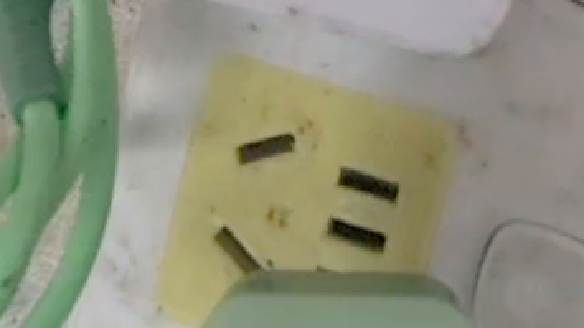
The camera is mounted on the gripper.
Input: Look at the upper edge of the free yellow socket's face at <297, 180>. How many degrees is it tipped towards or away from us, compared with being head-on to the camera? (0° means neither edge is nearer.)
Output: 9° towards
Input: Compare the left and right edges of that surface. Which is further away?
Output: left
